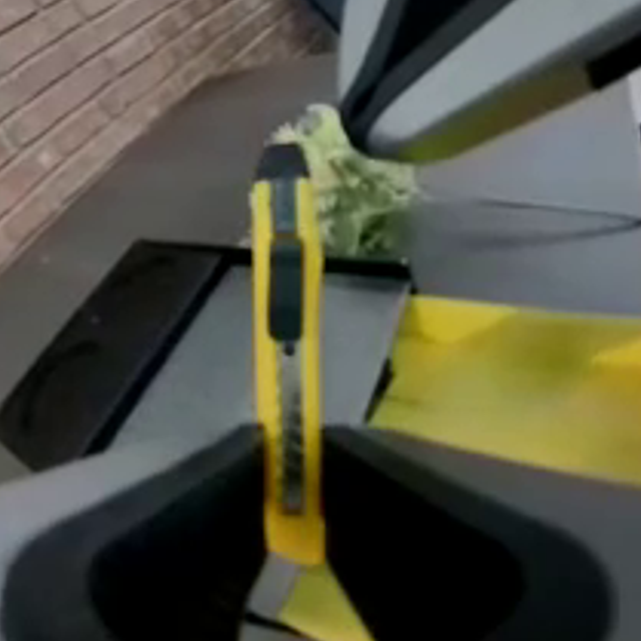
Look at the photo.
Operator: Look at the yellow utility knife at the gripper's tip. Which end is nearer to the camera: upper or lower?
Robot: the upper end
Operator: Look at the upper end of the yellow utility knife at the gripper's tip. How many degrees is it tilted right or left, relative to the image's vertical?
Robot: left by 2°
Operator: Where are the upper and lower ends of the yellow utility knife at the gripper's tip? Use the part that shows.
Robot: (x=282, y=145) and (x=297, y=563)
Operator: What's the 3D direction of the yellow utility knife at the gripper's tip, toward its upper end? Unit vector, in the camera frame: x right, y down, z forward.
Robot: [-0.03, -0.99, -0.15]
